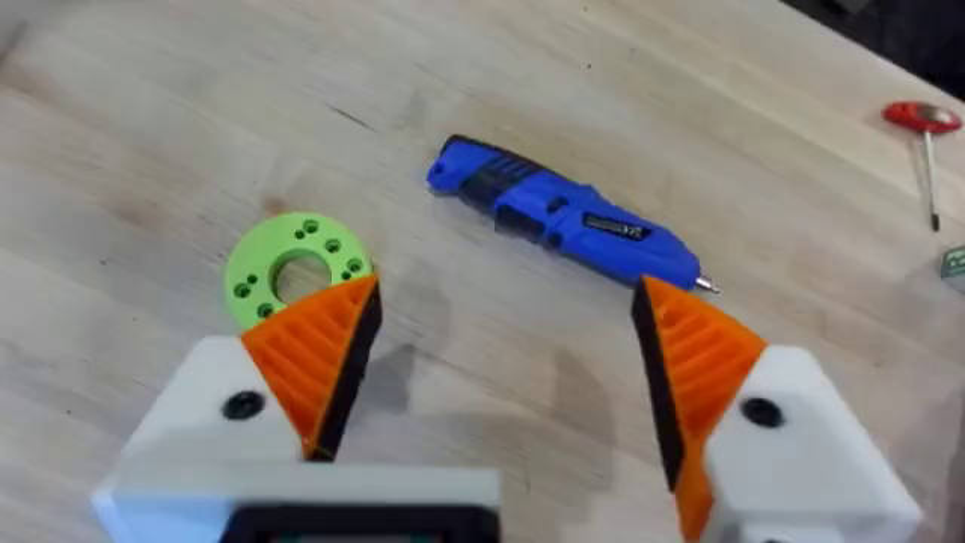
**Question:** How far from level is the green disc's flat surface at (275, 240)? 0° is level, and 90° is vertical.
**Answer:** 1°.

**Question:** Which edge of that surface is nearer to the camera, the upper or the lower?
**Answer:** Lower.

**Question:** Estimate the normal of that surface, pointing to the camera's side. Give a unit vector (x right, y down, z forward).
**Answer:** (0.19, -0.25, -0.95)

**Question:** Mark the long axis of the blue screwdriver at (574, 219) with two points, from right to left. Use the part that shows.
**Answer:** (719, 289) and (436, 153)

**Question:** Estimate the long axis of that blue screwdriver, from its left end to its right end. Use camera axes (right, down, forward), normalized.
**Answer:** (0.90, 0.43, 0.03)

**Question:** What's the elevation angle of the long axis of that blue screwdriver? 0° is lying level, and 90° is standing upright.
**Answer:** 3°.

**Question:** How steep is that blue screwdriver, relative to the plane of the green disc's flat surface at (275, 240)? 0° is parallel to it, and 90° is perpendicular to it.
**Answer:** 2°.

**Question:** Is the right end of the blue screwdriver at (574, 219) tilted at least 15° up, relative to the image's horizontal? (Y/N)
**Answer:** N

